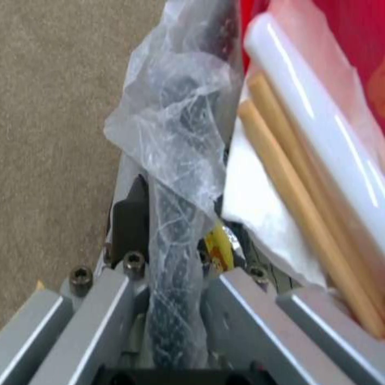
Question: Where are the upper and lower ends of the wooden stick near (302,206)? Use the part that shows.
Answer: (241,103) and (380,338)

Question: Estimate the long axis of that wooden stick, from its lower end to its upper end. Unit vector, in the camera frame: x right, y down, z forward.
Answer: (-0.60, -0.79, -0.13)

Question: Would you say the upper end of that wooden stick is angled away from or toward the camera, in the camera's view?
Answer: toward the camera

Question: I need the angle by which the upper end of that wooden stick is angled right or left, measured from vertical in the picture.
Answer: left by 31 degrees

